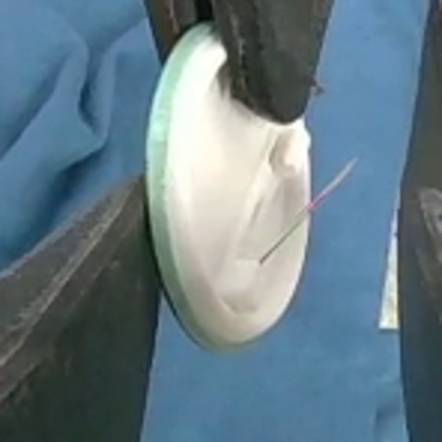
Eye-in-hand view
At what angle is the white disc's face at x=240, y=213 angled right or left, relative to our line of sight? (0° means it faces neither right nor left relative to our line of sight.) right by 60 degrees
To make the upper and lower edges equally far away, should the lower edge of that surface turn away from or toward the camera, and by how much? 0 degrees
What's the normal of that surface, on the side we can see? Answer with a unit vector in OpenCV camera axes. [0.86, 0.00, -0.51]
